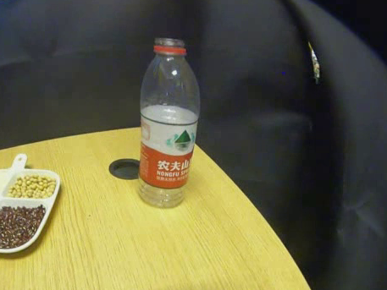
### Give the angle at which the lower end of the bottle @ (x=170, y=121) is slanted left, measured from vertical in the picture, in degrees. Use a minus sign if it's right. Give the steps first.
Ends: lower (x=159, y=206); upper (x=169, y=38)
Result: 4

